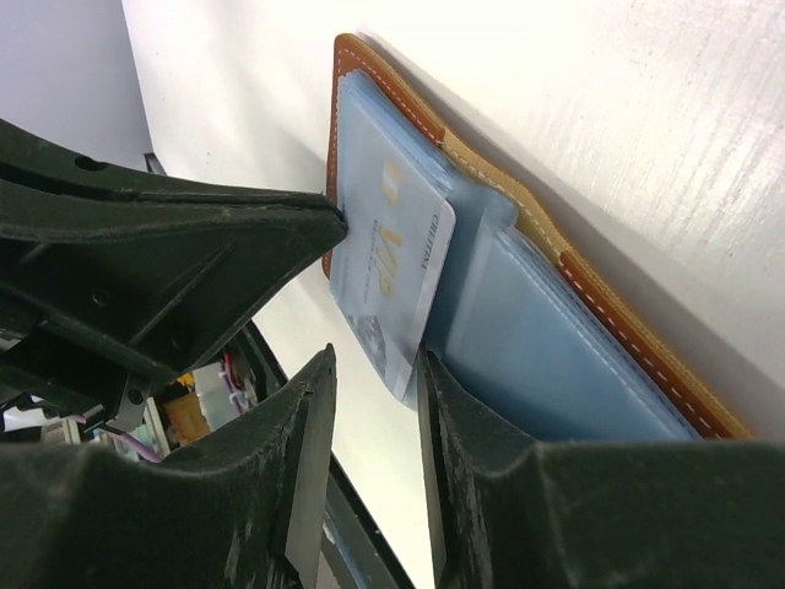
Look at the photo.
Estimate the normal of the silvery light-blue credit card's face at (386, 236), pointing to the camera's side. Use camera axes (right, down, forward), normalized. (-0.85, 0.26, -0.46)
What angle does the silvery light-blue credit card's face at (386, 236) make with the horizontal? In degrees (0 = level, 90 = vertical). 2 degrees
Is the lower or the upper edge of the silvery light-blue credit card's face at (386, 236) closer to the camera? the upper edge
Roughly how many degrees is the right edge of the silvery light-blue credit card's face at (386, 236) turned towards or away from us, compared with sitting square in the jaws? 58 degrees towards us
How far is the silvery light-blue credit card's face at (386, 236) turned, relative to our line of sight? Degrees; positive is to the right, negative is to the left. -61
